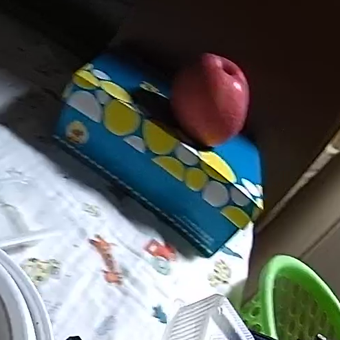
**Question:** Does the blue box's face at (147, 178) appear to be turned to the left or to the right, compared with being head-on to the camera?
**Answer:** Left.

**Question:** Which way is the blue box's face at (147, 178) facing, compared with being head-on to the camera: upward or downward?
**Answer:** Down.

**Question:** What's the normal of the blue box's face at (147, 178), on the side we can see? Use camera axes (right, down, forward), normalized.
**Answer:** (-0.22, 0.48, -0.85)

